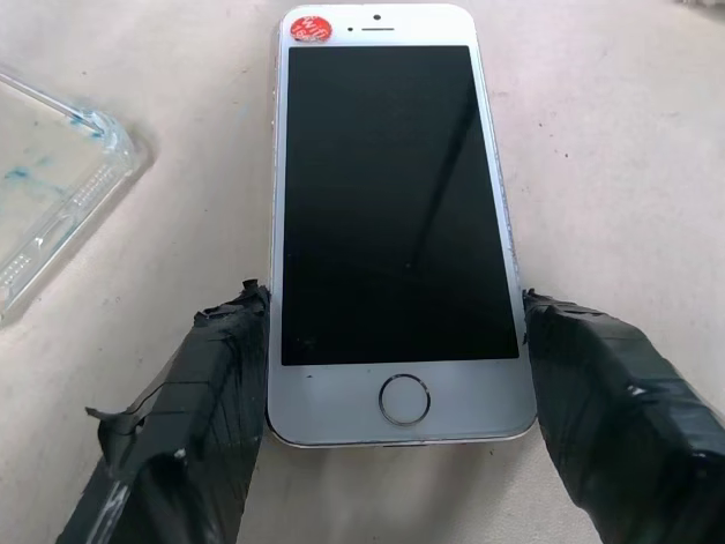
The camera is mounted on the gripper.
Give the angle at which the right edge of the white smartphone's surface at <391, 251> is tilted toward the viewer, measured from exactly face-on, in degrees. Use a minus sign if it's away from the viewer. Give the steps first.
Normal (right, down, forward): x=0.04, y=-0.38, z=-0.92
Result: -6
